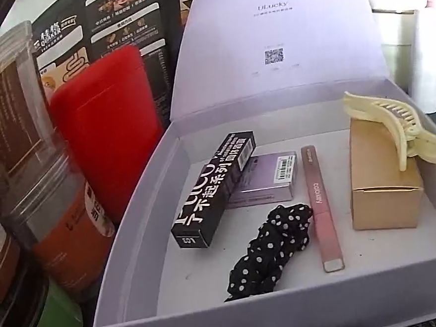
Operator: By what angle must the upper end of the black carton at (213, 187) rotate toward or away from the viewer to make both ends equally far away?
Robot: Turn it toward the viewer by 44 degrees
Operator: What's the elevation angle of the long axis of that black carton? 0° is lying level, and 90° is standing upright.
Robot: 1 degree
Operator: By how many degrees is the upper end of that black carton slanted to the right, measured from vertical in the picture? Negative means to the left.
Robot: 26
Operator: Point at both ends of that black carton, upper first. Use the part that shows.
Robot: (245, 128) and (186, 250)
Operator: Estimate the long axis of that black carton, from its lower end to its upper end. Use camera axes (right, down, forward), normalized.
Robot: x=0.34, y=-0.60, z=0.72
